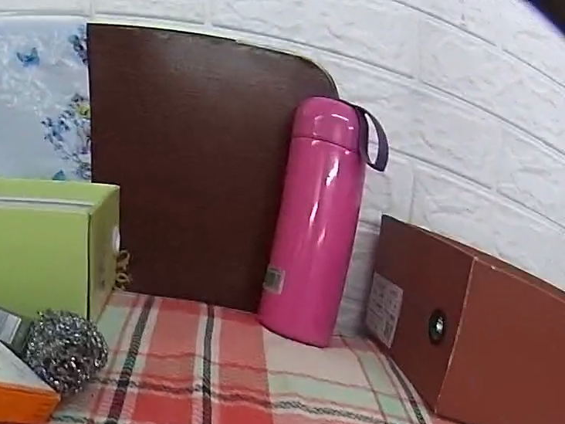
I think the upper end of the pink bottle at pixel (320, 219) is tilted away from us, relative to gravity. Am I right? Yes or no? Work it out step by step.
Ends: upper (344, 101); lower (286, 337)
Axis, lower to upper (right, down, forward): (0.30, -0.95, 0.11)
Up: (0.18, -0.98, -0.12)
Result: Yes
